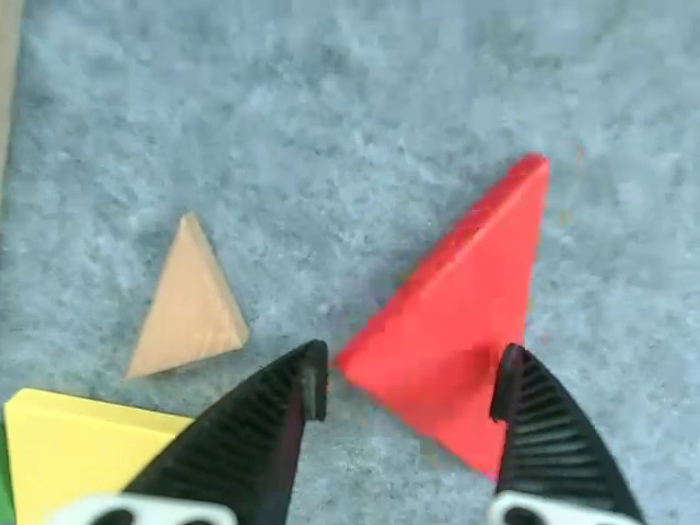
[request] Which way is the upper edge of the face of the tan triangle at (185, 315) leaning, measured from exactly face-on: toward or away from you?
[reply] toward
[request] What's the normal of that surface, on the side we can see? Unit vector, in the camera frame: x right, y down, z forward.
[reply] [-0.06, 0.33, -0.94]
